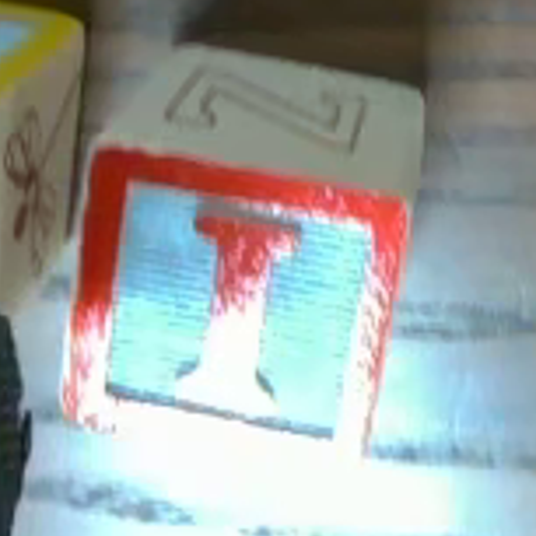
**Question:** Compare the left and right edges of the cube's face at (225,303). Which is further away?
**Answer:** Left.

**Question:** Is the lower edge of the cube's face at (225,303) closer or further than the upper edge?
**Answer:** Further.

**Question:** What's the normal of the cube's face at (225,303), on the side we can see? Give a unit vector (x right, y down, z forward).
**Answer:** (-0.16, 0.44, -0.88)

